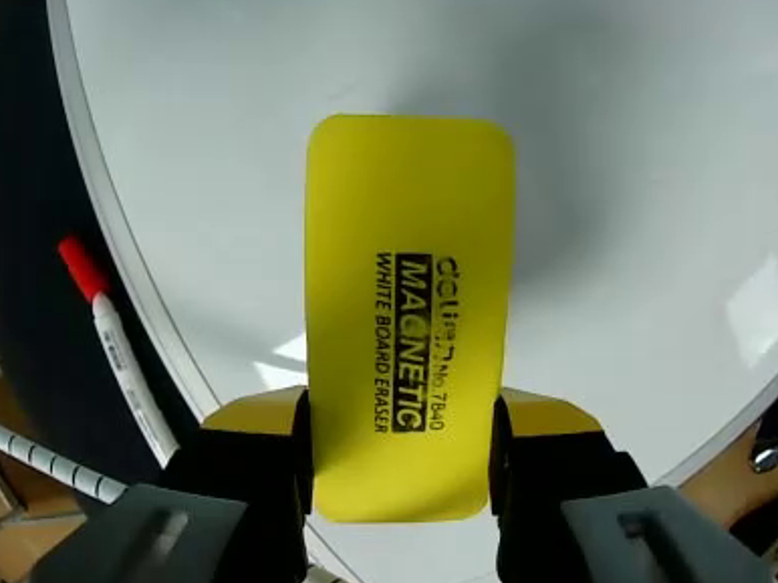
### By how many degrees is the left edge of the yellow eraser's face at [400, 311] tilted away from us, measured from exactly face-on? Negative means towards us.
-4

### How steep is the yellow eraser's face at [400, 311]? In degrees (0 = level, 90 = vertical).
6°

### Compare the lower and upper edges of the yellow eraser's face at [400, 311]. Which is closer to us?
the upper edge

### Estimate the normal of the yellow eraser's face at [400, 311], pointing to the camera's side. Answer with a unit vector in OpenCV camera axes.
[0.05, 0.14, -0.99]

